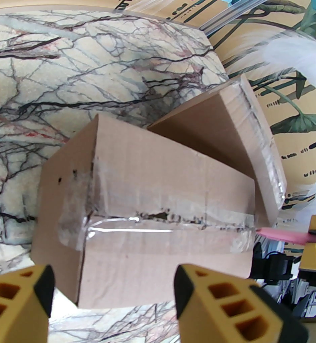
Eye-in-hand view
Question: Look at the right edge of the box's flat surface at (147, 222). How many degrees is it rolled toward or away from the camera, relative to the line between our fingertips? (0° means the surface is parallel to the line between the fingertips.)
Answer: Away by 26°.

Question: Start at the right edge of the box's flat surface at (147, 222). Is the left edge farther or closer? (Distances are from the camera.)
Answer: Closer.

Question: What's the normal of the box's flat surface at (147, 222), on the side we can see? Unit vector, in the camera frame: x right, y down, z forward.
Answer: x=0.64, y=-0.17, z=-0.75

